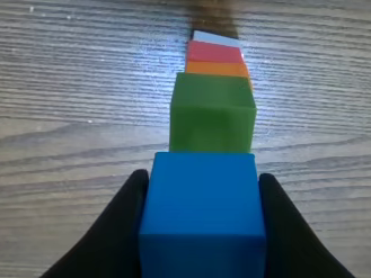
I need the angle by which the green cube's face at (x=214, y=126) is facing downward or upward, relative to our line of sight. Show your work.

Normal (right, down, forward): x=-0.08, y=0.52, z=-0.85
Result: down by 30 degrees

